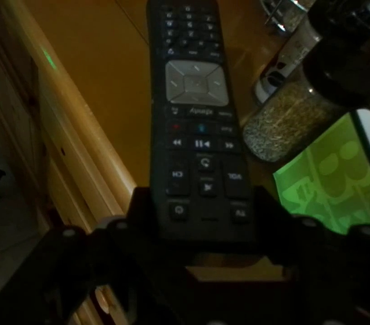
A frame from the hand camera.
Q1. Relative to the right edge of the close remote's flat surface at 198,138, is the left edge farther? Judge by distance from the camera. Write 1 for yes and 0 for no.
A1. 0

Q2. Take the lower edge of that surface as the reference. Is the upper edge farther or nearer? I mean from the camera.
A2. farther

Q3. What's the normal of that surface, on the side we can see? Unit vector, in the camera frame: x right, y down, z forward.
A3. x=0.21, y=-0.49, z=-0.85

